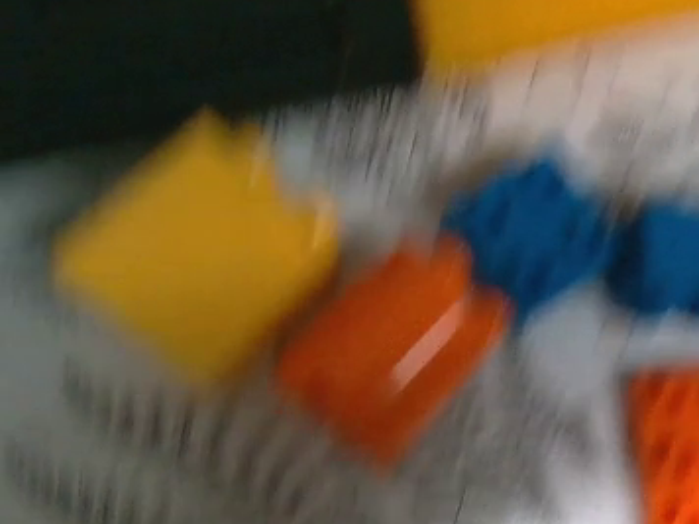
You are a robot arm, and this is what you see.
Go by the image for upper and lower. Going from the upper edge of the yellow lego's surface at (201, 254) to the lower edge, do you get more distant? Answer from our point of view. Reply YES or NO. NO
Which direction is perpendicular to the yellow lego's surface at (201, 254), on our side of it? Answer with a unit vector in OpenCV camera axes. (-0.01, -0.25, -0.97)
